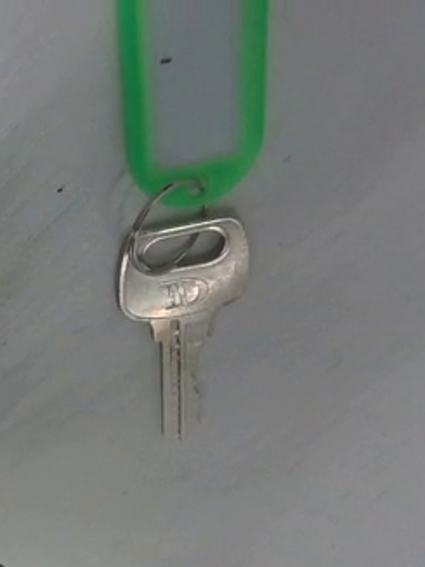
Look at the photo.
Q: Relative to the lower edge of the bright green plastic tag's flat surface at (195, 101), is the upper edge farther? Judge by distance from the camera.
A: No.
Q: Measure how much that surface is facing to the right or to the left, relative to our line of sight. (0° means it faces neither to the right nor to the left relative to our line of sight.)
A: To the right by 23 deg.
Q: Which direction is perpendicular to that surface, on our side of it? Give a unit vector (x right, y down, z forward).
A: [0.40, 0.40, -0.82]
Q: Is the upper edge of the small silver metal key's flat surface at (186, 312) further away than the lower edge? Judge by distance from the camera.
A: No.
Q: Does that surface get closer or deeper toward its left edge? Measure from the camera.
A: Closer.
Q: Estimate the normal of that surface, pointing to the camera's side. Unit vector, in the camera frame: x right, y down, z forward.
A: [0.40, 0.45, -0.80]
